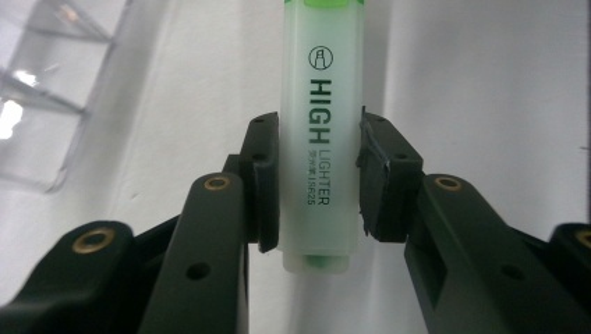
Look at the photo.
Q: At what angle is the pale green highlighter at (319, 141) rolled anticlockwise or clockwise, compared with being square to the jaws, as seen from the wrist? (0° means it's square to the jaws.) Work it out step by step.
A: Ends: upper (318, 0); lower (320, 273)
Axis, lower to upper (right, down, forward): (0.00, -1.00, 0.00)
Fingers: (0.00, -0.30, 0.95)
Result: 0 deg.
